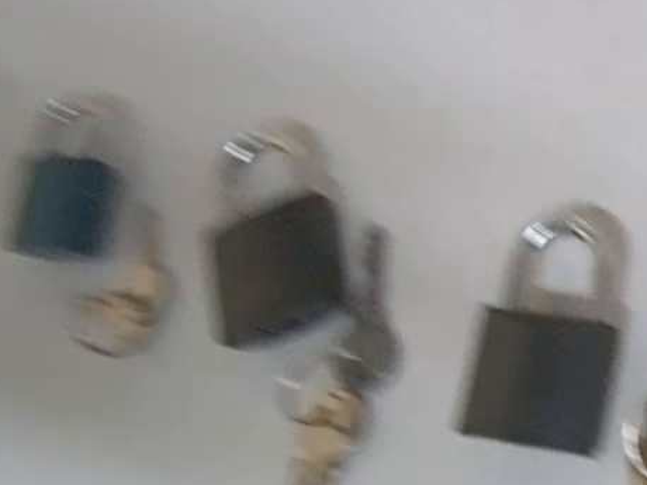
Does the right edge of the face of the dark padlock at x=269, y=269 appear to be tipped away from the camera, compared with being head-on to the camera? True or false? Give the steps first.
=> Normal (right, down, forward): x=-0.61, y=-0.26, z=-0.74
Result: False
